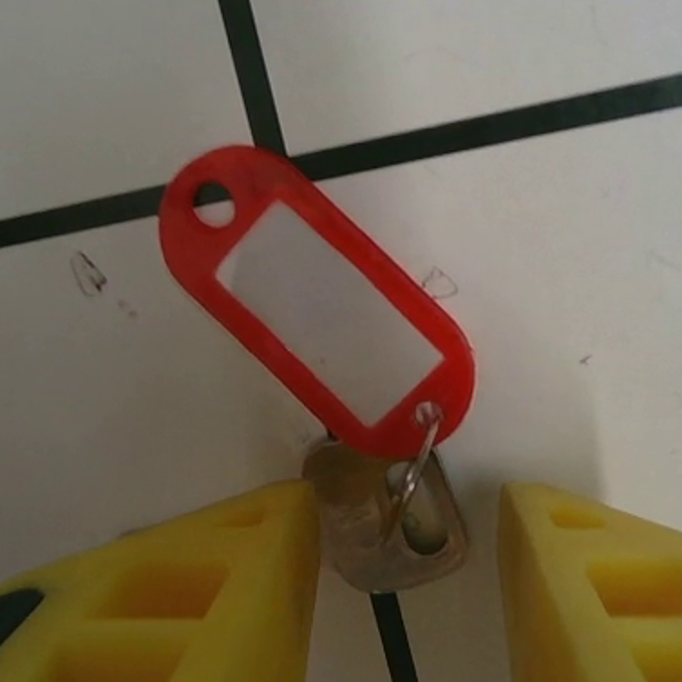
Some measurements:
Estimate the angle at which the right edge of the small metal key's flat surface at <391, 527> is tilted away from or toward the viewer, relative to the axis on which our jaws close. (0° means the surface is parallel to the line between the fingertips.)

Toward the viewer by 7 degrees

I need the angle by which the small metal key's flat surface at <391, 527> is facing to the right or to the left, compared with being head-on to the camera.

To the left by 9 degrees

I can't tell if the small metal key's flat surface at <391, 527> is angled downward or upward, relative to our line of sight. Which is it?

Downward

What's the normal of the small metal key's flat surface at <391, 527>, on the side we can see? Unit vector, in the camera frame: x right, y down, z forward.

x=-0.20, y=0.31, z=-0.93

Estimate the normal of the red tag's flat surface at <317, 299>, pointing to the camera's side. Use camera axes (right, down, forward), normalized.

x=-0.20, y=0.34, z=-0.92

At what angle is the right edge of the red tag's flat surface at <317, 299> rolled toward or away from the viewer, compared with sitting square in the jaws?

Toward the viewer by 7 degrees

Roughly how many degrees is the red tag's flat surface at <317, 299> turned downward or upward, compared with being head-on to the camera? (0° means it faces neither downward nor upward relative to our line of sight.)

Downward by 17 degrees

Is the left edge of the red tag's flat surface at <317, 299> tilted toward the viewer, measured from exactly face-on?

No

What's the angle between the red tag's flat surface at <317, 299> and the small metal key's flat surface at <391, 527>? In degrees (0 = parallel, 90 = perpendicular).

2 degrees

